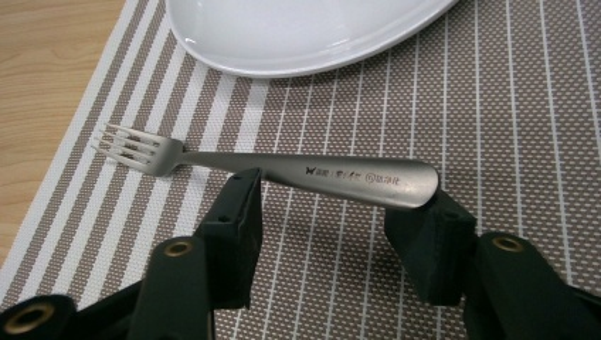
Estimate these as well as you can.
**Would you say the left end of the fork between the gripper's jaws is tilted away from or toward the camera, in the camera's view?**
away from the camera

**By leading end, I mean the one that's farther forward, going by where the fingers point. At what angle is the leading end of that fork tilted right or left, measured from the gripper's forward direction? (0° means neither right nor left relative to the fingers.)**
left by 51 degrees

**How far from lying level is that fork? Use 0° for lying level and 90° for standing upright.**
16 degrees

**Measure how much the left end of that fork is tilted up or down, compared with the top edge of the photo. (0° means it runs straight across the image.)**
up by 8 degrees

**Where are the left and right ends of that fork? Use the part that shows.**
[93, 143] and [437, 189]

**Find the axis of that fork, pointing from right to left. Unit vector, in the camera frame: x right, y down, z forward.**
[-0.78, -0.10, 0.62]

